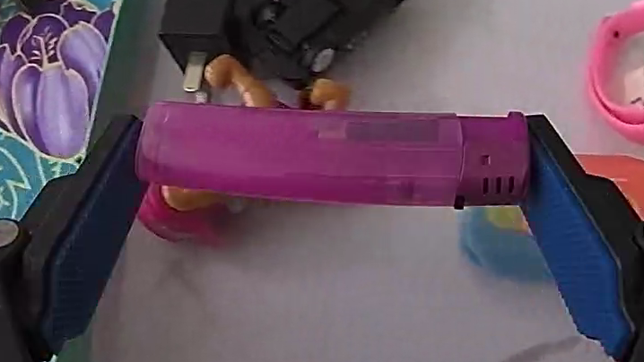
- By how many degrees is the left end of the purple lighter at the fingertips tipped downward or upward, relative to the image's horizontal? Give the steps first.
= Ends: left 138,139; right 528,163
Result: 4 degrees up
